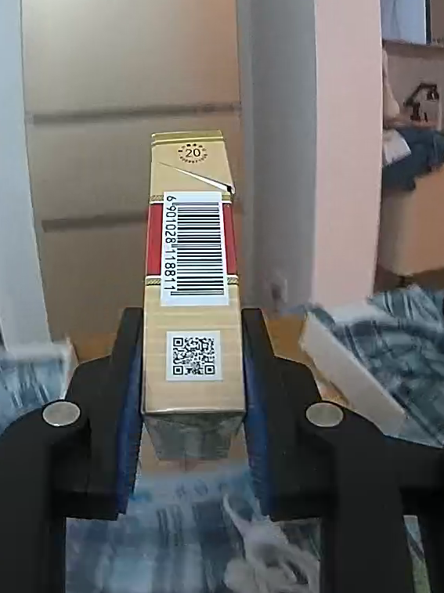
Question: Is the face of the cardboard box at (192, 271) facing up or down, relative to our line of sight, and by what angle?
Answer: 32° up

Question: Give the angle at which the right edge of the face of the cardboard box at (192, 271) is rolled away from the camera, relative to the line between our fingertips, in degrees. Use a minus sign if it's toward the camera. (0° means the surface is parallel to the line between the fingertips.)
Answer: -2

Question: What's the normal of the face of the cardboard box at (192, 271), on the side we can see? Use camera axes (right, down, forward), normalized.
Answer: (0.04, -0.49, -0.87)

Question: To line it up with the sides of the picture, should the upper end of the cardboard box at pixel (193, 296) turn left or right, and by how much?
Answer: turn it 1° right

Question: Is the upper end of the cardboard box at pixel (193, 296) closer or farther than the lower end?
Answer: farther

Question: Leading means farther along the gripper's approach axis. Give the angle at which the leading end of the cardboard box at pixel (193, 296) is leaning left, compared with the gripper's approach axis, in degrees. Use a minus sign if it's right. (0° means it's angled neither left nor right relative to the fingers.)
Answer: 0

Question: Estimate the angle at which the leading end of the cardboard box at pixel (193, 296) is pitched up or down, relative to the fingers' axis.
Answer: 34° up

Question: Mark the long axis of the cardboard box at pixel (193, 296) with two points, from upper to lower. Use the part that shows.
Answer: (191, 131) and (194, 460)

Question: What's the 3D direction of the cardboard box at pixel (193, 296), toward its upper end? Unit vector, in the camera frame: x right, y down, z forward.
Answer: (-0.04, -0.88, 0.47)

